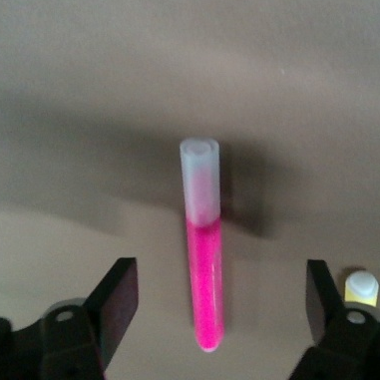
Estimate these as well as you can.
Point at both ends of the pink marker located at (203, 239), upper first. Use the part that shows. (198, 138) and (210, 351)
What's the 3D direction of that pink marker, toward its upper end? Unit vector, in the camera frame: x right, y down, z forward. x=-0.07, y=-0.80, z=-0.59
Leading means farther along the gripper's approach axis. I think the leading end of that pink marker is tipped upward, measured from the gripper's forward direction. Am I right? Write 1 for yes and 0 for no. 0
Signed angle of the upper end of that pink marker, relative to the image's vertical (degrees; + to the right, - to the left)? -3
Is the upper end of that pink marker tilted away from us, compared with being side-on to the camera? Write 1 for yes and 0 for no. 0
